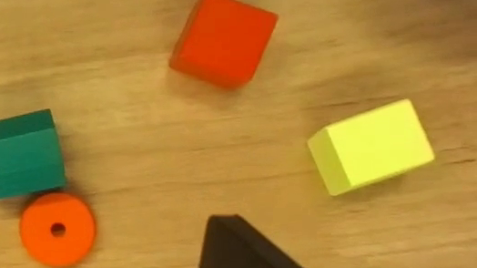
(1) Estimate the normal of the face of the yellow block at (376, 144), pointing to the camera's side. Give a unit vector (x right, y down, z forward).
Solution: x=0.26, y=-0.04, z=-0.97
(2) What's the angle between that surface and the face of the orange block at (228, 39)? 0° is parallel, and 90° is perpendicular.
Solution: 2°.
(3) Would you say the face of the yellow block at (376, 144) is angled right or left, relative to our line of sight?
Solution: Right.
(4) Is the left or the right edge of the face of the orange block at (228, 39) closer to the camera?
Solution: Left.
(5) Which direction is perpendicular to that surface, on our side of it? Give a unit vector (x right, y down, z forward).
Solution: x=0.23, y=-0.05, z=-0.97
